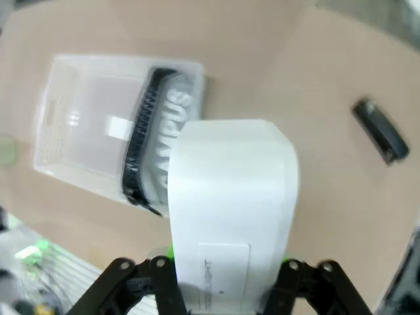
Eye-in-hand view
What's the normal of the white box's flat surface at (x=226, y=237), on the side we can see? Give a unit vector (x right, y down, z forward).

x=-0.03, y=0.26, z=-0.96

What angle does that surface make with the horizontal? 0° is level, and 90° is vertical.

16°

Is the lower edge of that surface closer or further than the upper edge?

further

